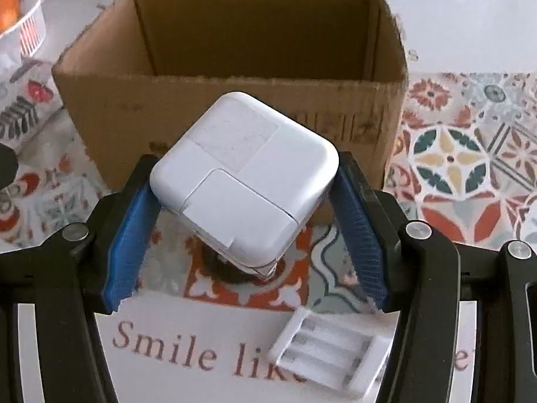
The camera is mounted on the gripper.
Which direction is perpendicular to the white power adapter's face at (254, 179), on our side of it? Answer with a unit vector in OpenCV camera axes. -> [0.02, -0.28, -0.96]
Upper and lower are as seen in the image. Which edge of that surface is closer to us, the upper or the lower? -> lower
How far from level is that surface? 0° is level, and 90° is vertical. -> 17 degrees
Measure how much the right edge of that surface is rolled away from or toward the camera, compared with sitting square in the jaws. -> 2 degrees toward
